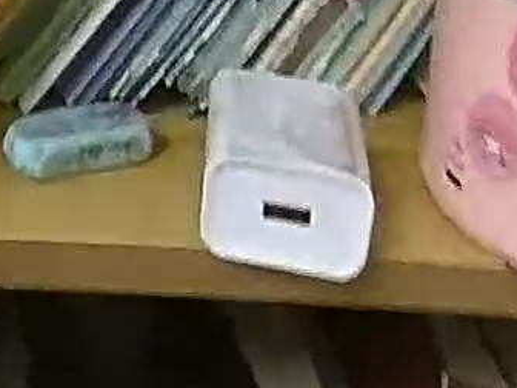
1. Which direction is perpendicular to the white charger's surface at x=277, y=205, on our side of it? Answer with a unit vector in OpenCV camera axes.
[-0.03, 0.15, -0.99]
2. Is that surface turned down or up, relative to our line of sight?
Down.
